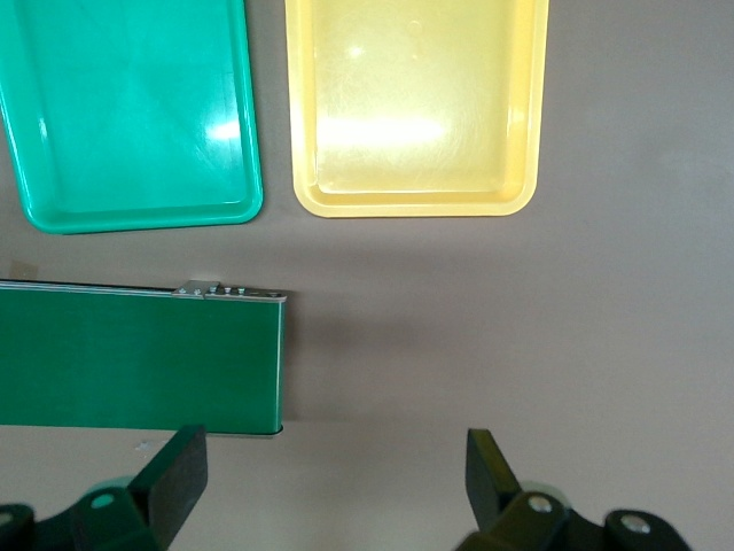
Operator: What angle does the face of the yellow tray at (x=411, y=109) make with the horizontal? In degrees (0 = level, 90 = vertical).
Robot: 0°
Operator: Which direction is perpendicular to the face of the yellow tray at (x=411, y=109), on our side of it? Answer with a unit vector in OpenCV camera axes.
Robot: (0.04, 0.21, -0.98)
